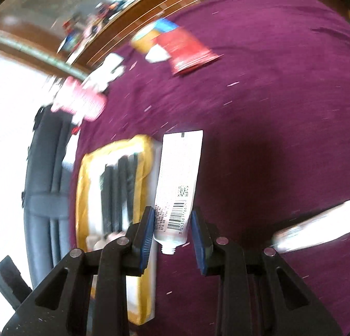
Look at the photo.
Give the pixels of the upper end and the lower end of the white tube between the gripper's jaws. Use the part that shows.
(x=184, y=127) and (x=166, y=254)
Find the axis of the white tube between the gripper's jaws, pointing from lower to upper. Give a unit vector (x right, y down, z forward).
[0.13, -0.98, 0.13]
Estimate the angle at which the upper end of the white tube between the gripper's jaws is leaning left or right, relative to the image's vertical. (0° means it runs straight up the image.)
Right by 8 deg.
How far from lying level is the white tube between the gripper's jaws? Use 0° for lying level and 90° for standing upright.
2 deg.
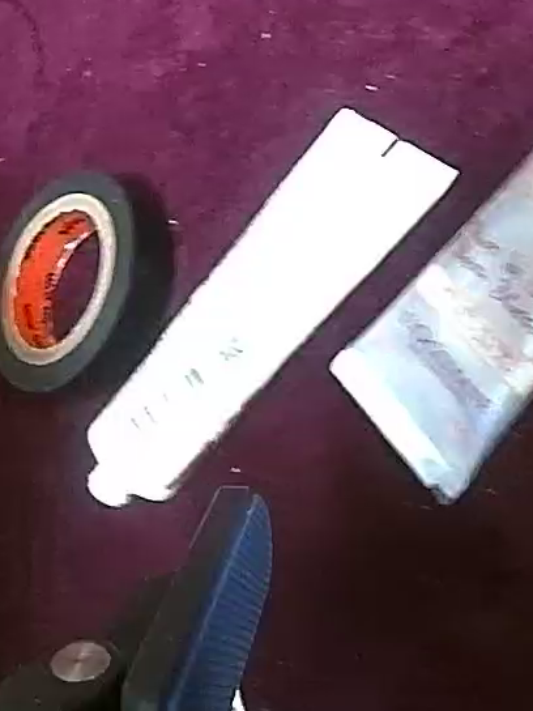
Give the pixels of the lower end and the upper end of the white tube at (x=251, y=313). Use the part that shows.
(x=97, y=499) and (x=411, y=130)
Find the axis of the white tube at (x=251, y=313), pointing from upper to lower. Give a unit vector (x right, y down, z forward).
[-0.64, 0.75, 0.14]
